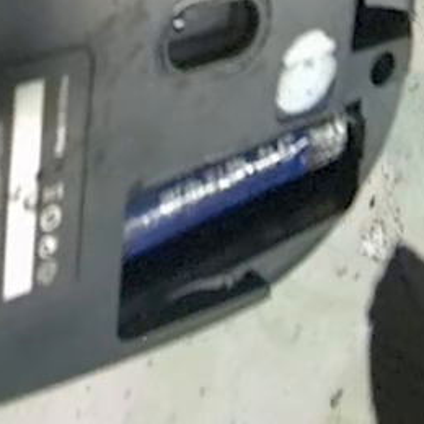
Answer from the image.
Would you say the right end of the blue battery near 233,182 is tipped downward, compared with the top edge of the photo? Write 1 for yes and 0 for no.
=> 0
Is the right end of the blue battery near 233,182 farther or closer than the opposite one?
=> farther
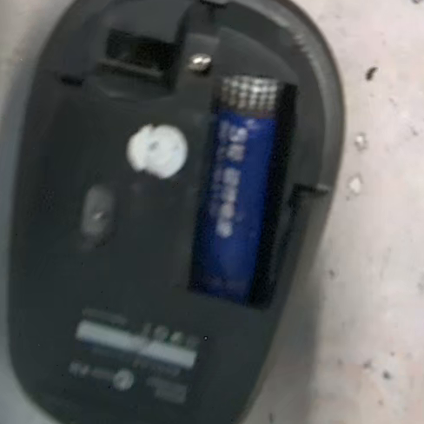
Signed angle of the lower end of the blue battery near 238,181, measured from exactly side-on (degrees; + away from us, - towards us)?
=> 26
